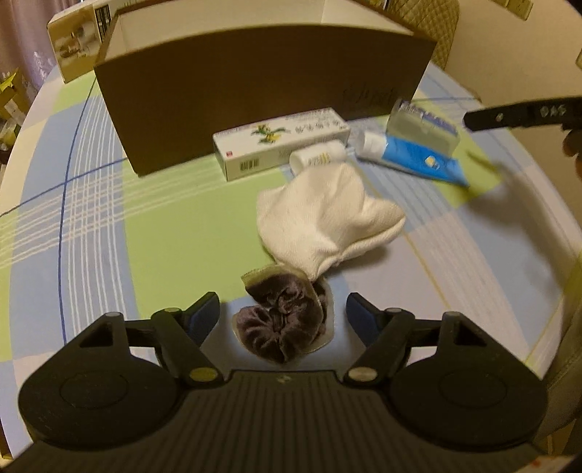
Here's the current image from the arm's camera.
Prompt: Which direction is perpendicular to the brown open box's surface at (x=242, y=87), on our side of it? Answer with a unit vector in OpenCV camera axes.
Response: [0.43, 0.82, -0.39]

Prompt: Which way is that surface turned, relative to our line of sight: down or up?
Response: down

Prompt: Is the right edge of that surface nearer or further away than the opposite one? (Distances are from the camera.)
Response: further away

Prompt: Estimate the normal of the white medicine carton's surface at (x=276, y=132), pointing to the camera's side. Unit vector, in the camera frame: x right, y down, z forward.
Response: [0.10, -0.47, -0.87]

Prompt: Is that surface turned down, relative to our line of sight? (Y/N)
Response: N

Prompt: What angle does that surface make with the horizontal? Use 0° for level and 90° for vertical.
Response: 0°

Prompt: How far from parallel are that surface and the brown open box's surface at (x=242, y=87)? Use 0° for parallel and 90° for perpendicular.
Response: 90°

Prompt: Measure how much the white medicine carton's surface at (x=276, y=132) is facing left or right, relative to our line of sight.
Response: 6° right

